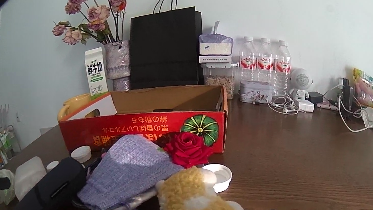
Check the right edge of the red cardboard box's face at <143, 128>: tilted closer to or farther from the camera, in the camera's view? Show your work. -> Normal (right, down, forward): x=-0.16, y=0.32, z=-0.93
Result: closer
